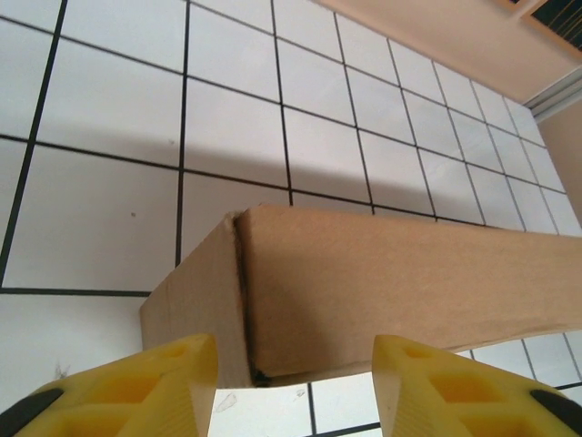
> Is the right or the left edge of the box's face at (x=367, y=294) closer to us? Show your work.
Normal (right, down, forward): [0.47, -0.32, -0.82]
Result: left
